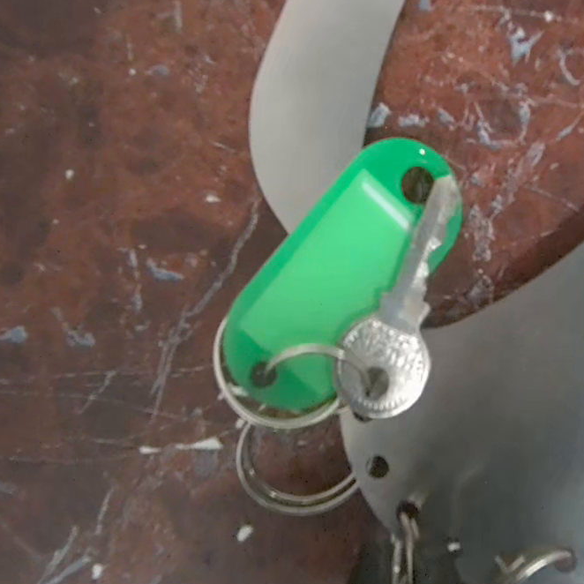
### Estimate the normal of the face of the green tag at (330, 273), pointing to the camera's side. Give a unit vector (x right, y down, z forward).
(-0.16, 0.13, -0.98)

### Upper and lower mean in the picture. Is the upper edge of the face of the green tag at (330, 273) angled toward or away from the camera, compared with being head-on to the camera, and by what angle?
toward the camera by 6°

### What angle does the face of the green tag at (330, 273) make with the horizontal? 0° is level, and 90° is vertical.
6°

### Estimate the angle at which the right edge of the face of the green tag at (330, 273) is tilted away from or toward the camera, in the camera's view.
toward the camera by 6°

